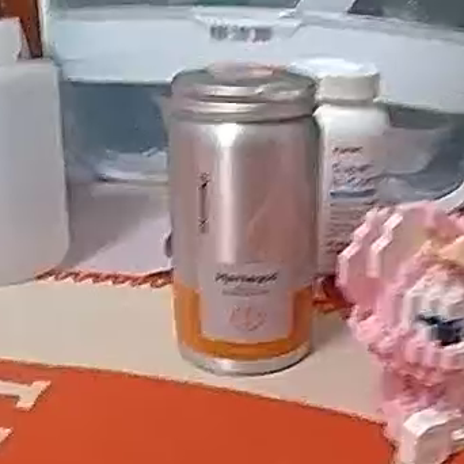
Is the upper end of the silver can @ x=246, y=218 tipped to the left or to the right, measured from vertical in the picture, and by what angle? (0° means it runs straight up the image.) 2 degrees to the left
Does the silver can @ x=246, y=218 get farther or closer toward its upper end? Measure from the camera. closer
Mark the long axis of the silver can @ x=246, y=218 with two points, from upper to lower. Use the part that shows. x=241, y=64 and x=250, y=374
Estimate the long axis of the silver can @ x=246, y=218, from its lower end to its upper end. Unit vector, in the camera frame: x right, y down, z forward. (-0.03, -0.95, -0.31)
